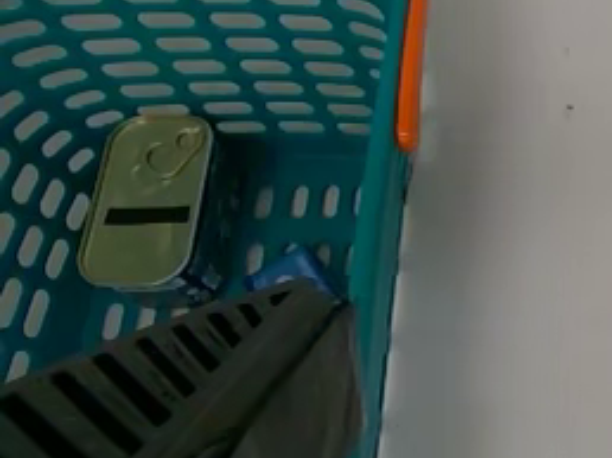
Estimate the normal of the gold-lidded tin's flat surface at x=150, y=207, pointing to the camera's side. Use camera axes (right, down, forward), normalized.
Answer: [-0.35, -0.38, -0.86]
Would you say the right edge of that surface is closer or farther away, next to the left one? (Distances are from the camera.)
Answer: Closer.
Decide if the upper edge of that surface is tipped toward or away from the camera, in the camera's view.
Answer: Away from the camera.
